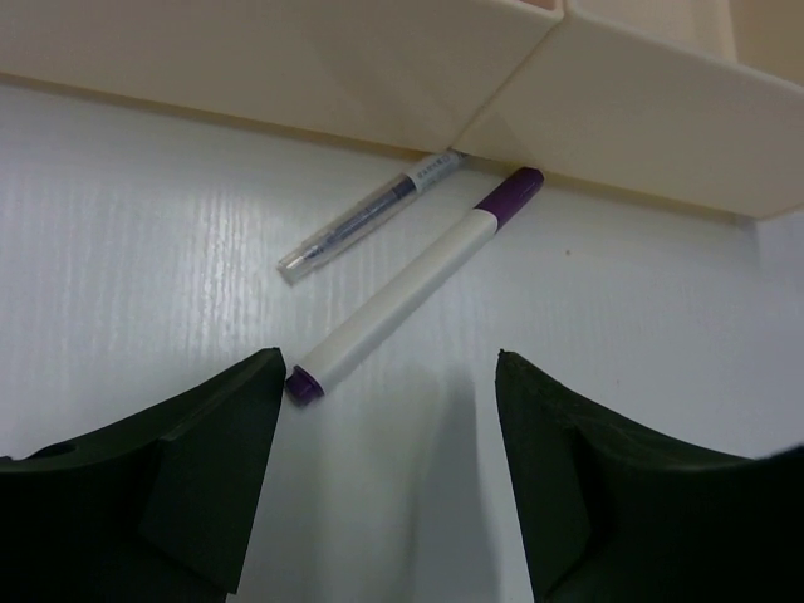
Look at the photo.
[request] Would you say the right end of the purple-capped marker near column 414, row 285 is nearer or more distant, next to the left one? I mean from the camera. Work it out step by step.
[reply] Ends: right column 538, row 170; left column 293, row 398
Axis, left to right (right, down, forward): (0.69, -0.65, 0.31)
Result: More distant
